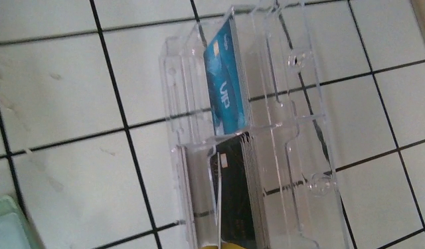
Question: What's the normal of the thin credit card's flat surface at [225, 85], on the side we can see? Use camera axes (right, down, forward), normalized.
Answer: x=-0.89, y=0.03, z=-0.45

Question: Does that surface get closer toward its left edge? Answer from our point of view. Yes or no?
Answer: no

